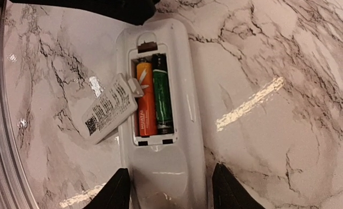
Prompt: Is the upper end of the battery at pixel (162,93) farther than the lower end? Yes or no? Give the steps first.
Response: Ends: upper (158,53); lower (166,133)
Axis, lower to upper (right, down, forward): (-0.11, -0.98, 0.17)
Result: yes

